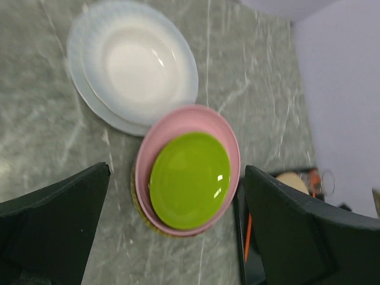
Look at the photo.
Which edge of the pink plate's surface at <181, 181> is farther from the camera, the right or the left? The right edge.
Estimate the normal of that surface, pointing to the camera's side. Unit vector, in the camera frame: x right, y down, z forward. x=0.61, y=-0.01, z=-0.79
